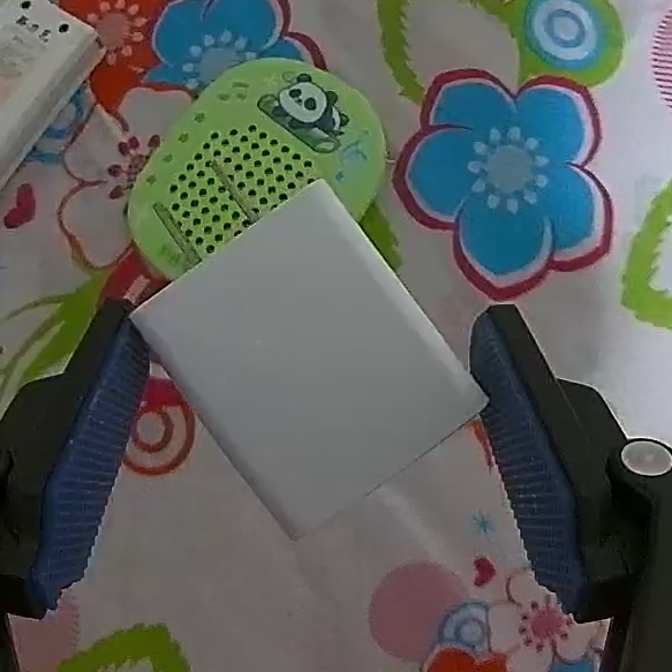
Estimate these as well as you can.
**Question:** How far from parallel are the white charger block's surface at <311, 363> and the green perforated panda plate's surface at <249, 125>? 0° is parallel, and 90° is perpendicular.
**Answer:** 7 degrees

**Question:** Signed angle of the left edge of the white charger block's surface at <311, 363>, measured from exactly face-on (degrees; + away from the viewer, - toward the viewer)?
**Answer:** 4

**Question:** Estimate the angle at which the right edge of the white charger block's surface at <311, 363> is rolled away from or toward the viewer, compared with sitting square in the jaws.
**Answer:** toward by 5 degrees

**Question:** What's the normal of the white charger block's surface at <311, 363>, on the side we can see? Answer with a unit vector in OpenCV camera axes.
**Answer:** (-0.04, 0.01, -1.00)

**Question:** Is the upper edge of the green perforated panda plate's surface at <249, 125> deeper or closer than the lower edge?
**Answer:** deeper

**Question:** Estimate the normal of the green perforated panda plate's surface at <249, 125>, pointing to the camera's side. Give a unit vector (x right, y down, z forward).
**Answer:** (-0.02, -0.11, -0.99)

